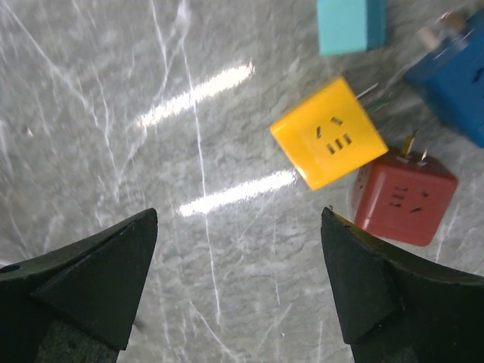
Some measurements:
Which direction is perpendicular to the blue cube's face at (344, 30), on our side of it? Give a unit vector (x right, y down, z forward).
[-0.35, 0.38, -0.86]
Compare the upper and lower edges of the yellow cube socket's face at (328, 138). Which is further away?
Lower
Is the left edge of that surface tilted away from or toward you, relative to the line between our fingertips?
Away
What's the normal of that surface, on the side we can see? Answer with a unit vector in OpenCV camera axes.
[-0.26, 0.38, -0.89]
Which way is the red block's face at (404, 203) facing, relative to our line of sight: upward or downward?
Down
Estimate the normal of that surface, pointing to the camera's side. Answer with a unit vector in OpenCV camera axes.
[-0.24, 0.37, -0.90]
